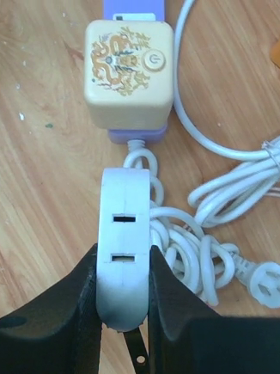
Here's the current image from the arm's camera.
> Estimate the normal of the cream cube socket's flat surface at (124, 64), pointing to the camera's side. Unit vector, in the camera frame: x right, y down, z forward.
[0.01, -0.11, -0.99]
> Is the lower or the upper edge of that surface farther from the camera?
the upper edge
